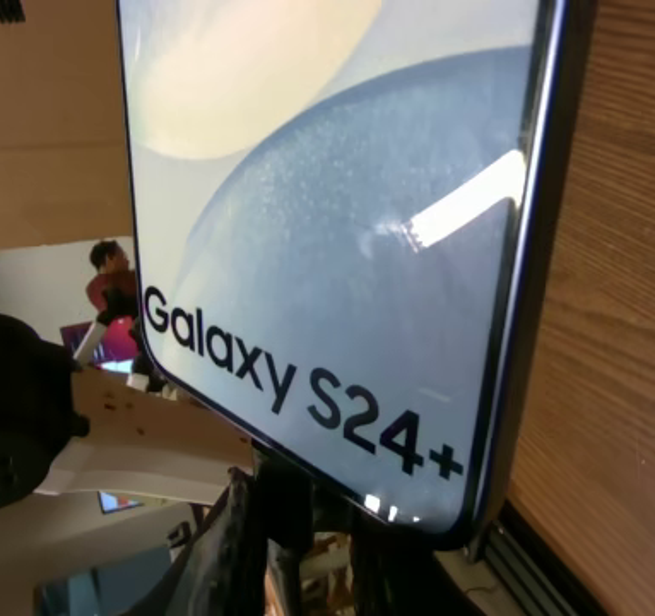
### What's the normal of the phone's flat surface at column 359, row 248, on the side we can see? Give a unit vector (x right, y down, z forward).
(-0.66, 0.22, -0.72)

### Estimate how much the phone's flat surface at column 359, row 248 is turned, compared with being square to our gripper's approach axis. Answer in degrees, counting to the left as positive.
41

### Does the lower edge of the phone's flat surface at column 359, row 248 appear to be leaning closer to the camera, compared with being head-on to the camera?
No.

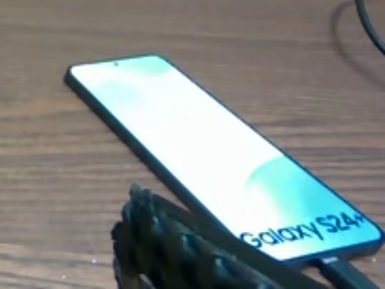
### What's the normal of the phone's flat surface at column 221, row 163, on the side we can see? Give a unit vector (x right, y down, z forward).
(0.32, -0.75, -0.58)

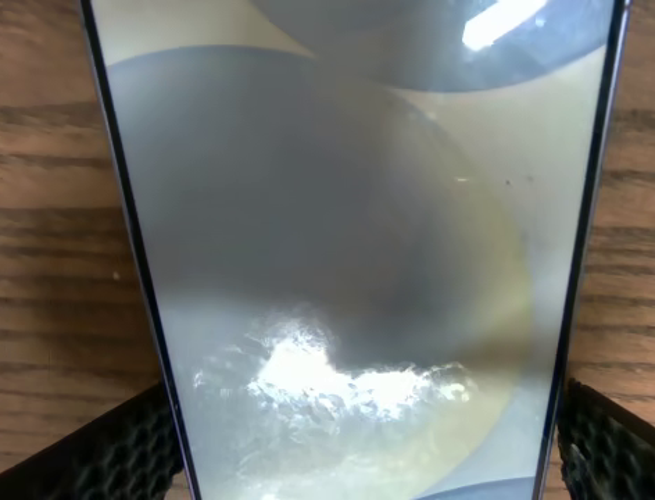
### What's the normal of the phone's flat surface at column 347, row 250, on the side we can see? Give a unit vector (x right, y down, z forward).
(-0.05, 0.33, -0.94)

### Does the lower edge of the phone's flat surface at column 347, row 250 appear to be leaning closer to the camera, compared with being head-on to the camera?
No.

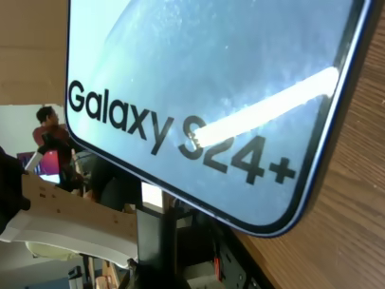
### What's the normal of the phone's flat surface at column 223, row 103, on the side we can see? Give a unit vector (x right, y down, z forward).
(-0.56, 0.05, -0.83)

